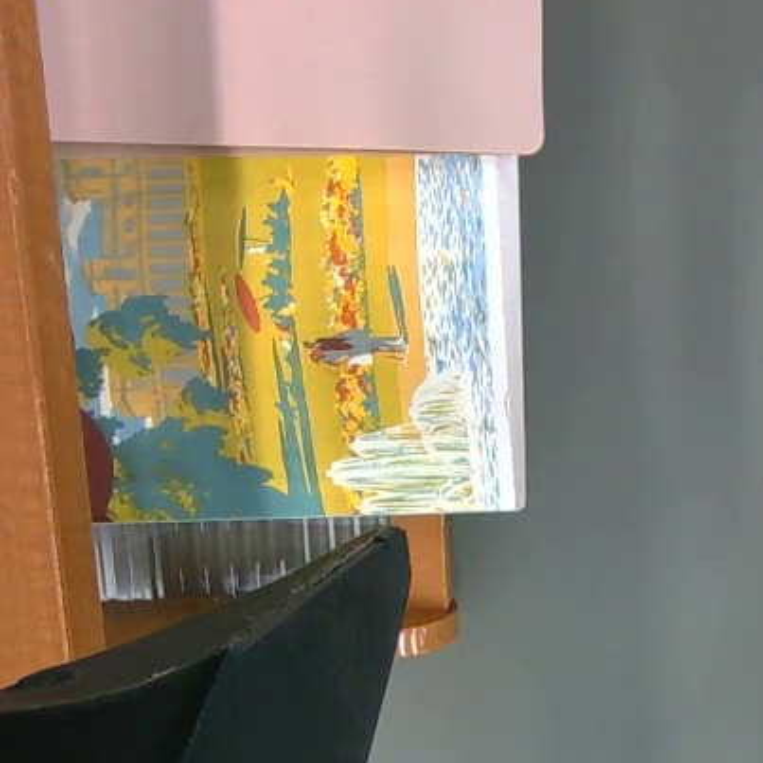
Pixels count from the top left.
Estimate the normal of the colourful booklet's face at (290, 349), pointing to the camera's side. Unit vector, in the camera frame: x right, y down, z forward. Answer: x=-0.30, y=0.05, z=-0.95
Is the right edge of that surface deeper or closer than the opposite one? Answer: closer
